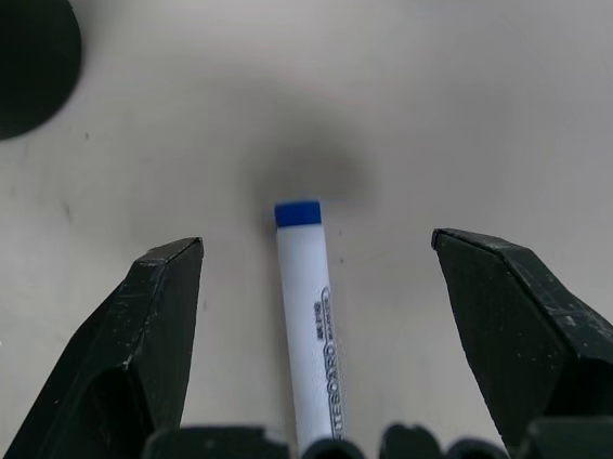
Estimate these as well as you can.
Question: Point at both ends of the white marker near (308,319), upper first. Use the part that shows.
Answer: (296,202) and (322,453)

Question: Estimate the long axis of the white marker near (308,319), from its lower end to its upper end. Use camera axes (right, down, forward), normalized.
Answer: x=-0.10, y=-0.99, z=-0.05

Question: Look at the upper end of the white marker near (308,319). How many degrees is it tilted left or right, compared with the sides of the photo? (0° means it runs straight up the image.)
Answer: Left by 6°

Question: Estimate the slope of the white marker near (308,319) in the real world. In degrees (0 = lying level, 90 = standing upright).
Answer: 5°

